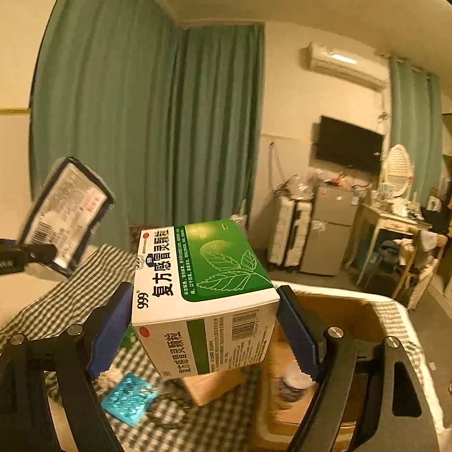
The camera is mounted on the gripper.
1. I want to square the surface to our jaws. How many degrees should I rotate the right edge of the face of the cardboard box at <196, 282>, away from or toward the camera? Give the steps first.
Normal (right, down, forward): [0.00, -0.85, -0.52]
Line between the fingertips: [1.00, 0.00, 0.10]
Result: Turn it 3° away from the camera
